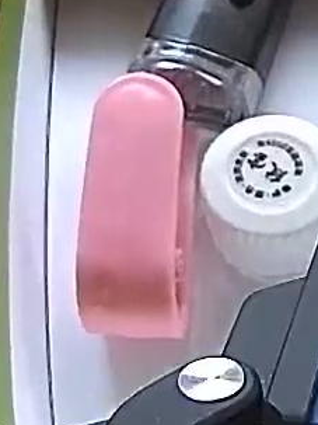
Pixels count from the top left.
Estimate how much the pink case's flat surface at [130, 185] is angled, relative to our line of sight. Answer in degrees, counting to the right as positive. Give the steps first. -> Normal (right, down, forward): (-0.09, -0.37, -0.92)
Result: -7
